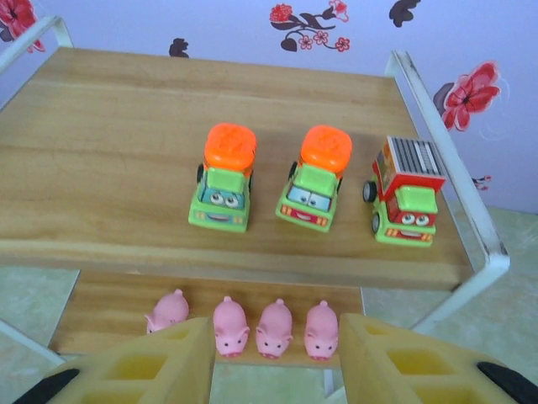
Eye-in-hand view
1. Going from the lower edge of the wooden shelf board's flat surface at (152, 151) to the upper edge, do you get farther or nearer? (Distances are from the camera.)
farther
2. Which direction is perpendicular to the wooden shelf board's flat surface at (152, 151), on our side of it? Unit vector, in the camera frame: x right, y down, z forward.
[0.08, -0.63, -0.77]
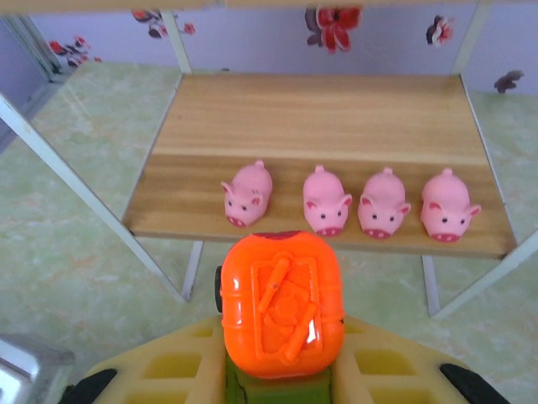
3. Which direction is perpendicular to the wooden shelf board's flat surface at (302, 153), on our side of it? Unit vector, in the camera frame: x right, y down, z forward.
[-0.08, -0.56, -0.82]
